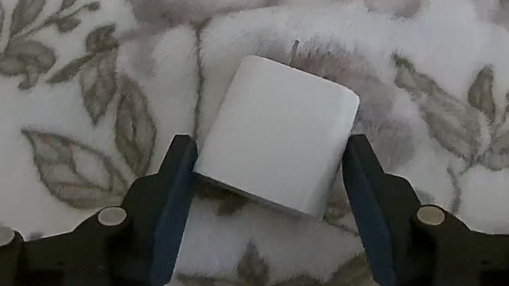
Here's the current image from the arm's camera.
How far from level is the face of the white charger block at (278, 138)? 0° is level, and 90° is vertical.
3°
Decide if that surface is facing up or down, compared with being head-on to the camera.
Up
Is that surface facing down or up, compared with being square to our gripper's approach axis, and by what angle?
Up by 44°
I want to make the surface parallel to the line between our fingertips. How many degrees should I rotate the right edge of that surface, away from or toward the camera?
Turn it toward the camera by 1°
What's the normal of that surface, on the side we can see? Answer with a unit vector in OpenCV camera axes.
[0.00, -0.24, -0.97]
